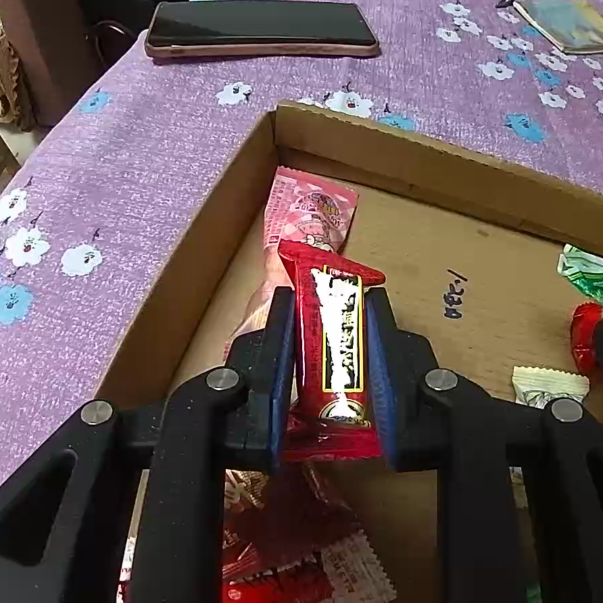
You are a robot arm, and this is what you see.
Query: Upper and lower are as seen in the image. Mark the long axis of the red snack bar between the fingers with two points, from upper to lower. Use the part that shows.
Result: (328,239) and (332,459)
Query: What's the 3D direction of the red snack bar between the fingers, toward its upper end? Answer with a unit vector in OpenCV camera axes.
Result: x=0.01, y=-0.95, z=0.30
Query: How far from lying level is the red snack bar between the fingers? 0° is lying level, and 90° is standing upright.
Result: 4°.
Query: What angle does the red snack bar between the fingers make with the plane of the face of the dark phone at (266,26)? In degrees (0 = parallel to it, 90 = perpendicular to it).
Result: 5°.
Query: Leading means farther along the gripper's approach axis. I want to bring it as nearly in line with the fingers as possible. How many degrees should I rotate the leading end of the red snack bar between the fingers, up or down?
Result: Turn it 42° down.
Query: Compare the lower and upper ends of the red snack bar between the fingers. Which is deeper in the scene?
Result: The upper end.
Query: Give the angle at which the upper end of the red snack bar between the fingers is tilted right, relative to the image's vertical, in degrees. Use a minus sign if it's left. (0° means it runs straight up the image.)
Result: -1
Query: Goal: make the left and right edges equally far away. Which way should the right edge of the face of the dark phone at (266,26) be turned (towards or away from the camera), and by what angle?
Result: Turn it 5° towards the camera.
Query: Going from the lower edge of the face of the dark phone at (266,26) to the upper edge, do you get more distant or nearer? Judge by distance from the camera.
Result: More distant.
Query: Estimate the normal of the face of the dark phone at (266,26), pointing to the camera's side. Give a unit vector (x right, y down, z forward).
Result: x=0.08, y=-0.38, z=-0.92
